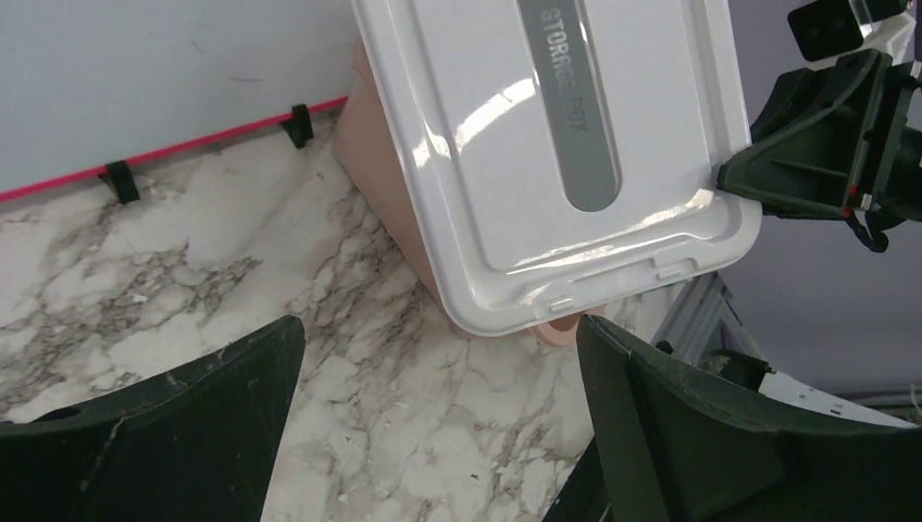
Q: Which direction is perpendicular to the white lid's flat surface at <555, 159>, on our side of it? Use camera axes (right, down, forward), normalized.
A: (0.13, 0.13, -0.98)
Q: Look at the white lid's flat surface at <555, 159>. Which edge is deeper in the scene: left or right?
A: The right edge.
